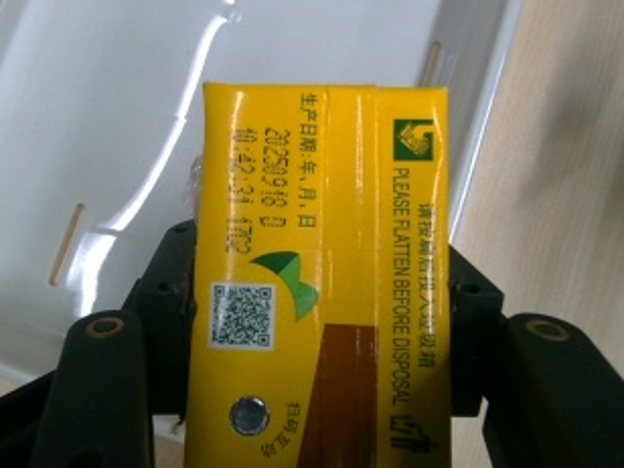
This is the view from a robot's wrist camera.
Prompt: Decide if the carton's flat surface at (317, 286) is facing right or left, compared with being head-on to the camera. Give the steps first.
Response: Normal (right, down, forward): [0.13, -0.08, -0.99]
Result: right

